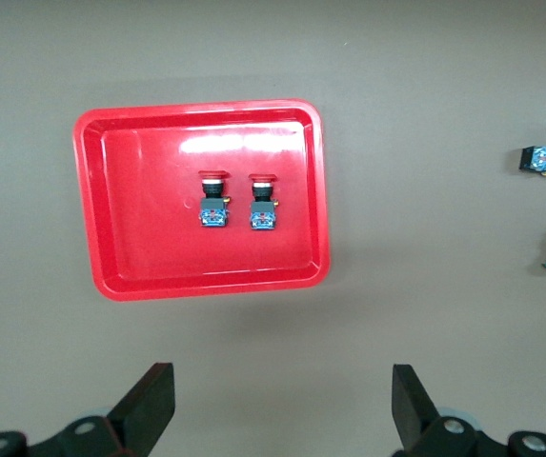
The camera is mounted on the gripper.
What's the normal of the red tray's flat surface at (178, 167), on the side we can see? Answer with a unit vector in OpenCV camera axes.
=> x=-0.02, y=0.12, z=-0.99
